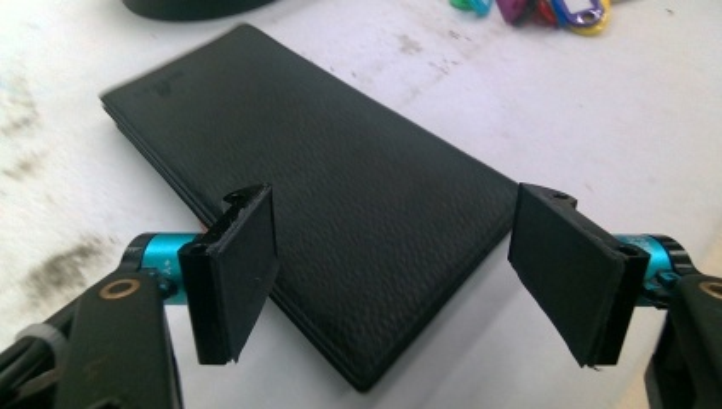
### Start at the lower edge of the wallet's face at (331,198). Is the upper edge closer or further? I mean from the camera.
Further.

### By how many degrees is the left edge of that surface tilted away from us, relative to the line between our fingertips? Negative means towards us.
0

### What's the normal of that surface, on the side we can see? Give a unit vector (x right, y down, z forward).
(-0.01, -0.55, -0.84)

